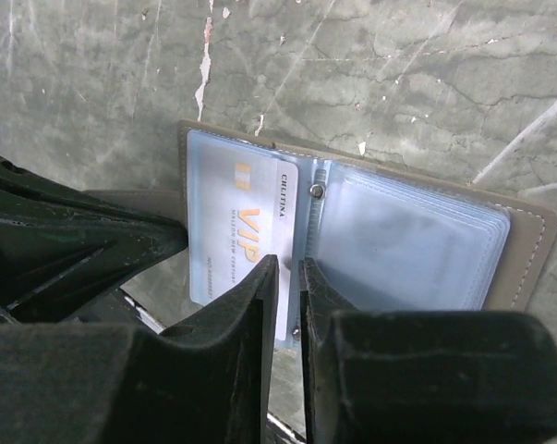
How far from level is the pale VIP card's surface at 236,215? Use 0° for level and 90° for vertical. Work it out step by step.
Normal (right, down, forward): (-0.60, 0.27, -0.75)
Up: (-0.59, 0.28, -0.76)
Result: 1°

